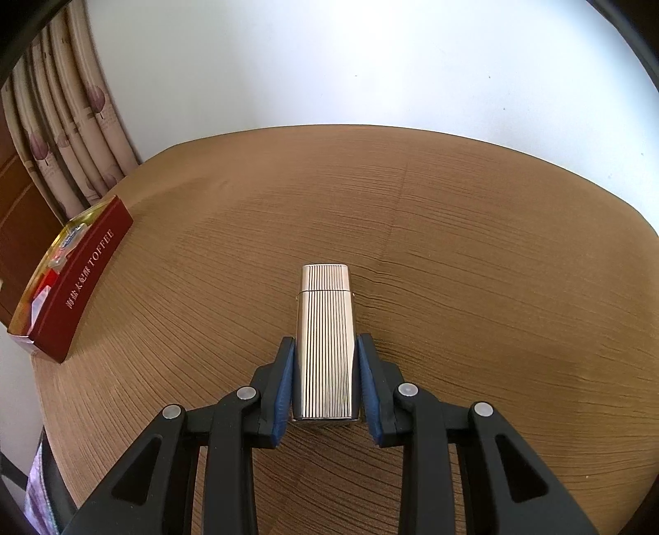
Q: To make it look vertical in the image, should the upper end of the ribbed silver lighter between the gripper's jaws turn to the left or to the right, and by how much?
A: turn it right by 1 degree
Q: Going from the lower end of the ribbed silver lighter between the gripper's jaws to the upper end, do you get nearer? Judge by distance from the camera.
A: no
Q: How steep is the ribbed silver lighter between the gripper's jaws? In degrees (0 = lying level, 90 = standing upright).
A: 3 degrees
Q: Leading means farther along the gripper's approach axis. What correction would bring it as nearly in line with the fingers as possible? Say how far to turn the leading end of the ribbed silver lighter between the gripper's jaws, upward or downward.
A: turn it down by 41 degrees
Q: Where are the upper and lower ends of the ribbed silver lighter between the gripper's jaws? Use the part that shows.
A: <324, 263> and <327, 421>
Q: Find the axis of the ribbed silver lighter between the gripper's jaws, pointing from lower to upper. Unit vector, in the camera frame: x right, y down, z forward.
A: x=-0.03, y=-0.79, z=0.61
